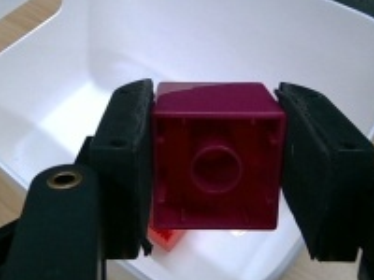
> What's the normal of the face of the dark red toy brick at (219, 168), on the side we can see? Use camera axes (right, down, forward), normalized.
x=0.02, y=0.34, z=-0.94
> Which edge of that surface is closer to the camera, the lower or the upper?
Upper
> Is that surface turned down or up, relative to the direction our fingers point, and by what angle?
Up by 3°
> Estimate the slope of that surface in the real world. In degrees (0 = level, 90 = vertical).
54°
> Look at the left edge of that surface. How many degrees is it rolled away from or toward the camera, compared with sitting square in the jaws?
0°
